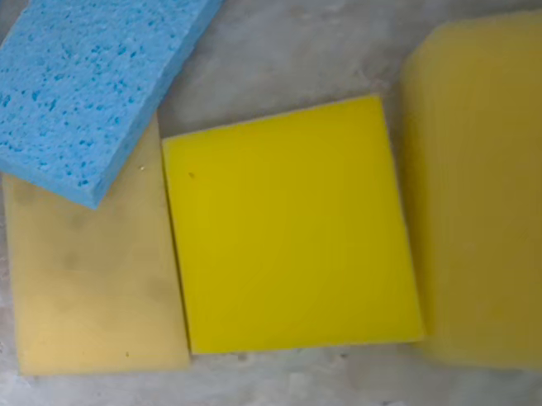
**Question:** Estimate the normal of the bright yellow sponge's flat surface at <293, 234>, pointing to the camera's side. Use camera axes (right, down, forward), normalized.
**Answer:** x=0.11, y=-0.20, z=-0.97

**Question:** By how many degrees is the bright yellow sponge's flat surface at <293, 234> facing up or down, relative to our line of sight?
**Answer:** 9° up

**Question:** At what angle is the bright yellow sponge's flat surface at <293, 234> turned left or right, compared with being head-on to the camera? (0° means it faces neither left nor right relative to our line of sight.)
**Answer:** 8° right

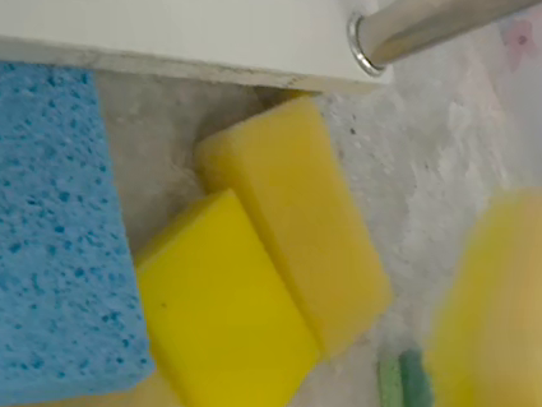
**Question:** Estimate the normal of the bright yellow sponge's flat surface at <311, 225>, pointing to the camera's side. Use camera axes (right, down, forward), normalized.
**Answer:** x=0.71, y=-0.25, z=-0.65

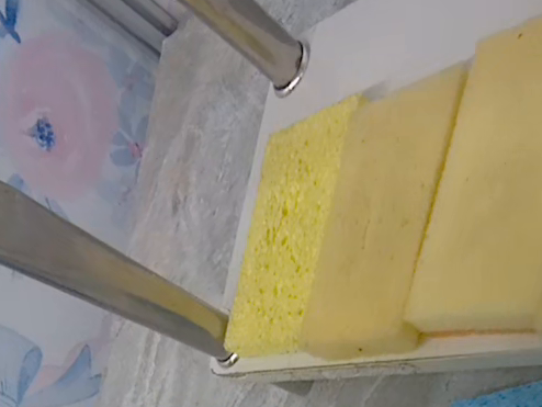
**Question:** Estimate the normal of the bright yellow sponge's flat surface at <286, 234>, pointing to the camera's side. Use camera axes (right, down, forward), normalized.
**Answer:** x=-0.74, y=-0.42, z=-0.52

